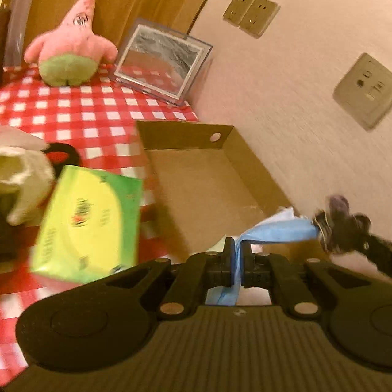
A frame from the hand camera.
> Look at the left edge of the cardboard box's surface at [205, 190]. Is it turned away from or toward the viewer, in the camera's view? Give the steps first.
Normal (right, down, forward): [0.34, -0.61, -0.72]
Result: toward
